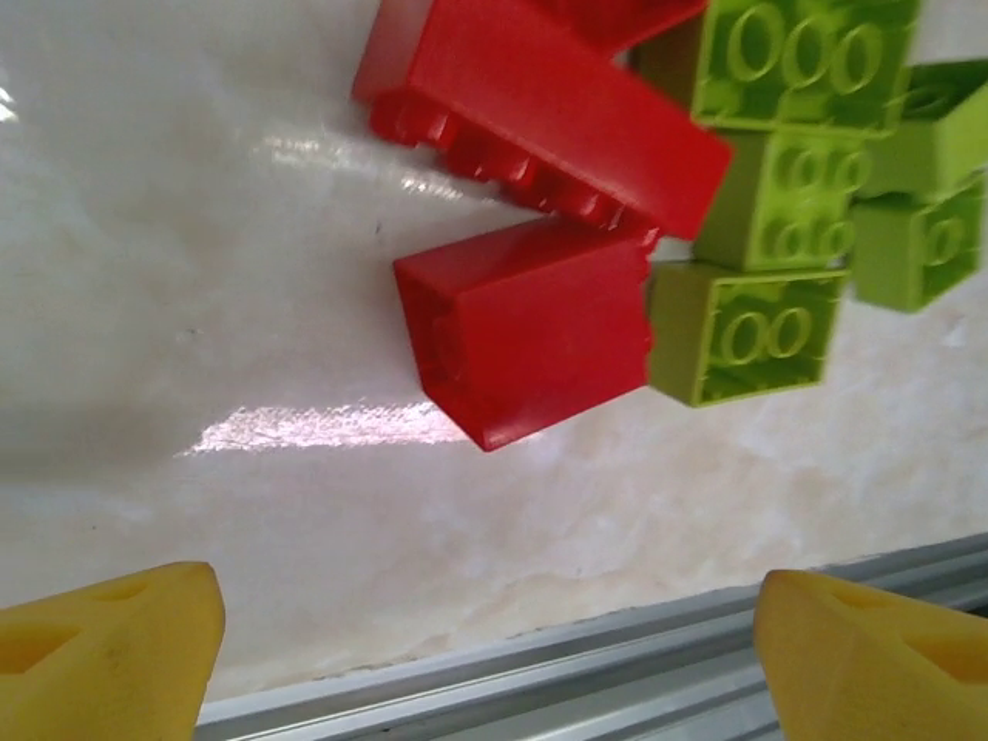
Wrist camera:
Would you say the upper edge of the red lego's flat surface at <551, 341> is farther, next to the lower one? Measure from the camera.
Nope
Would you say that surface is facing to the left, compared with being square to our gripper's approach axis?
Nope
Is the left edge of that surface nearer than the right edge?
Yep
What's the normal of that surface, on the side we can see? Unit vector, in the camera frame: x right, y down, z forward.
(0.46, 0.32, -0.83)
